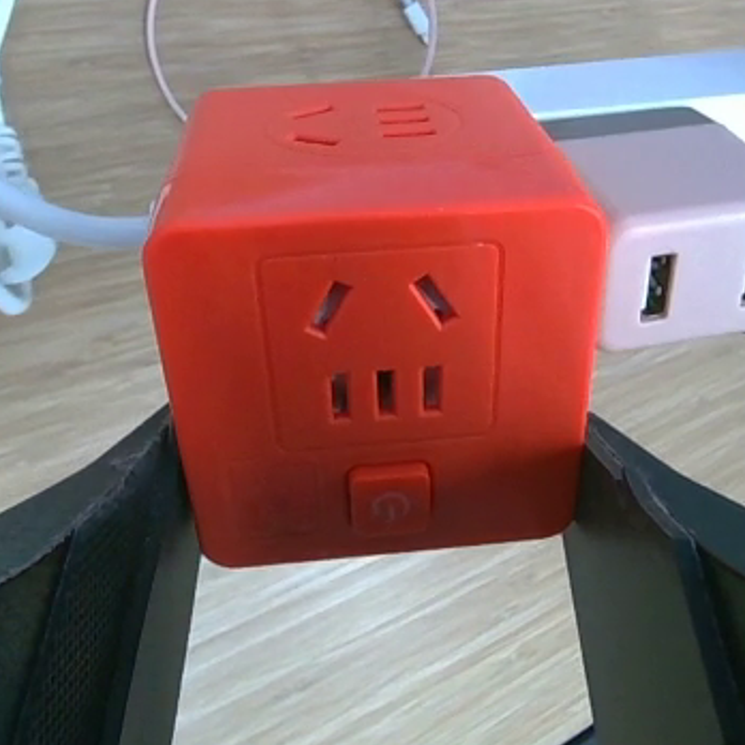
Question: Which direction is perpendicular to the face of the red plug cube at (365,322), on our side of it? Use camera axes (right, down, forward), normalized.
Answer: (0.07, 0.53, -0.85)

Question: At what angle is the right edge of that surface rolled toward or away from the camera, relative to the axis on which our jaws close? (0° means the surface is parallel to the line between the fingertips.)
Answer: 5° away

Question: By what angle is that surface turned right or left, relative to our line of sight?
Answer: 4° right

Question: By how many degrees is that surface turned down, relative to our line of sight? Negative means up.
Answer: 29

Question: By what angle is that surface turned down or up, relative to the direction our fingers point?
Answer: 22° up

